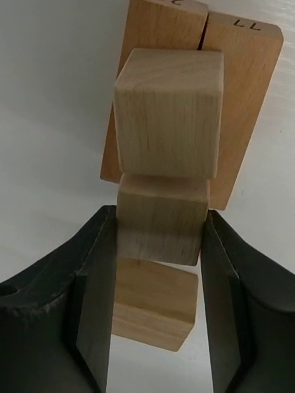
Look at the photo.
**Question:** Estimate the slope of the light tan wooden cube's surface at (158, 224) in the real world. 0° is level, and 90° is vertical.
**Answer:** 8 degrees.

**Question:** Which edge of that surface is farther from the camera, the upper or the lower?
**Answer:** Lower.

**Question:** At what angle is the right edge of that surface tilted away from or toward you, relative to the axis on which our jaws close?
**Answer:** 6 degrees toward.

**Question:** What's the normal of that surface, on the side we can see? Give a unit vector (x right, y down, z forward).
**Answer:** x=-0.14, y=0.55, z=-0.82

